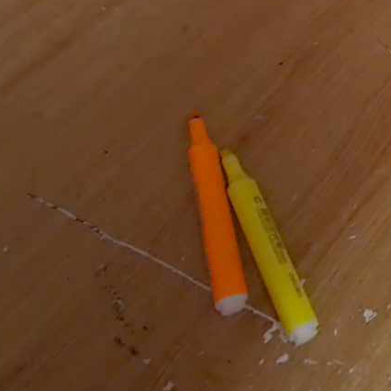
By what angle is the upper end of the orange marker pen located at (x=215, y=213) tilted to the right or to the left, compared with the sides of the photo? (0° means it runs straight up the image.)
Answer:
11° left.
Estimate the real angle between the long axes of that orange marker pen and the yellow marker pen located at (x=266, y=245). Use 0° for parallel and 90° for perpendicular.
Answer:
10°.
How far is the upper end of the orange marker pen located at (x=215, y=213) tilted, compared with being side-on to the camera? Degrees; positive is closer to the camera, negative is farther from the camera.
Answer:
-27
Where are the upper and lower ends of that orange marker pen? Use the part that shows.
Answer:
(x=197, y=116) and (x=234, y=313)
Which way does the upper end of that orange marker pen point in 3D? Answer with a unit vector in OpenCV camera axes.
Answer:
x=-0.18, y=-0.86, z=0.47
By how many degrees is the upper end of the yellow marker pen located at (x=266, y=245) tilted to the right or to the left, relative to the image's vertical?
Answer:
24° left.
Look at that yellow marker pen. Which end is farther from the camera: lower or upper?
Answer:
Upper.
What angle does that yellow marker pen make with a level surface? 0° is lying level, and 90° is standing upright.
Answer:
1°.
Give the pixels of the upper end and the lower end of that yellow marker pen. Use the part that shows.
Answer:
(x=224, y=149) and (x=308, y=341)
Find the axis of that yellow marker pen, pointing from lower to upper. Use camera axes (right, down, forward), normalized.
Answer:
x=-0.32, y=-0.79, z=0.52
